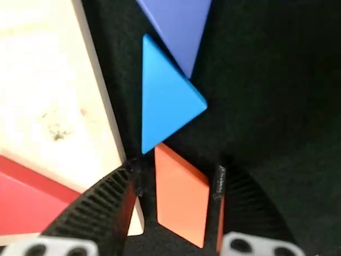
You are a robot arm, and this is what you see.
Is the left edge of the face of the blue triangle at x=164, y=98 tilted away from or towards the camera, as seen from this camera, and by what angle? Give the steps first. Normal (right, down, forward): [-0.06, 0.52, -0.85]
Result: 5 deg away
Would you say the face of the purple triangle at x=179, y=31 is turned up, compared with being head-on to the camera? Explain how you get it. Normal (right, down, forward): [0.03, 0.54, -0.84]
Result: no
